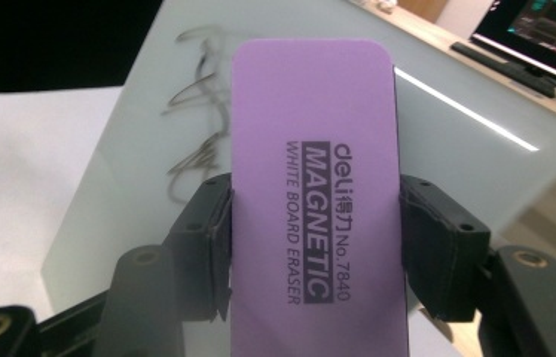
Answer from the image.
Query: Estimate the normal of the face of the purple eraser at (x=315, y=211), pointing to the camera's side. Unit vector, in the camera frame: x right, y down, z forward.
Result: (-0.06, -0.08, -1.00)
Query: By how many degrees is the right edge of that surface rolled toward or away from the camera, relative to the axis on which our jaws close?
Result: 3° toward
